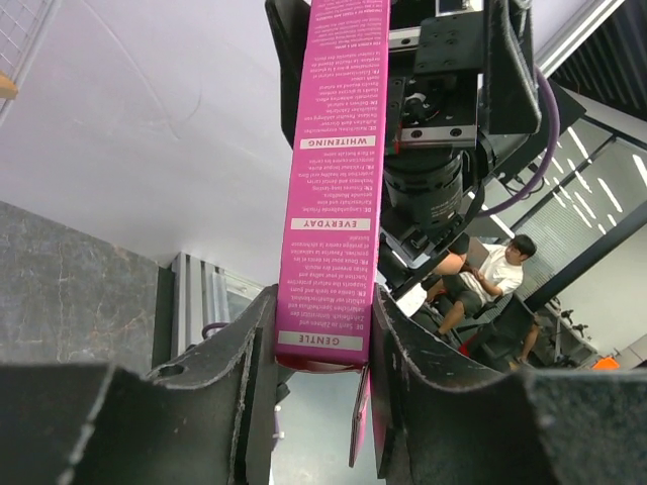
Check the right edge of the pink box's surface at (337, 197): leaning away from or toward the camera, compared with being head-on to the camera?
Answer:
Toward the camera.
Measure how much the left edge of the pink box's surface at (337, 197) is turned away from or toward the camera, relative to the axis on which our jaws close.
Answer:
12° away from the camera.
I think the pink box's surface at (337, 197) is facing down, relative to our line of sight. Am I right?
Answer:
No.
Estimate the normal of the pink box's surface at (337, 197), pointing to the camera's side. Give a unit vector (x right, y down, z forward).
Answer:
[-0.22, -0.25, -0.94]
